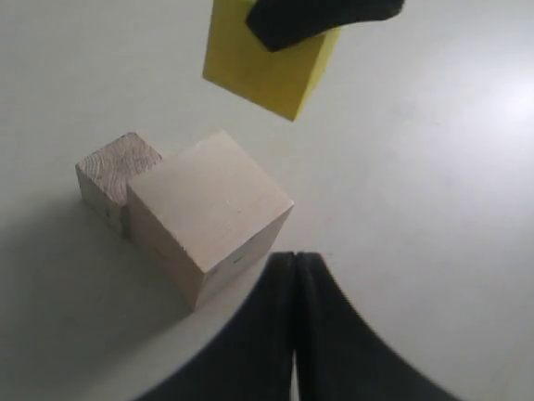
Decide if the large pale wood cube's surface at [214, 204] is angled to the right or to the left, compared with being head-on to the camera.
Right

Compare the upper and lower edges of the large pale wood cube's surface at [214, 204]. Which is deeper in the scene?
Upper

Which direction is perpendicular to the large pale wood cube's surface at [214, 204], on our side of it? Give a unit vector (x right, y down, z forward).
x=0.22, y=-0.50, z=-0.84

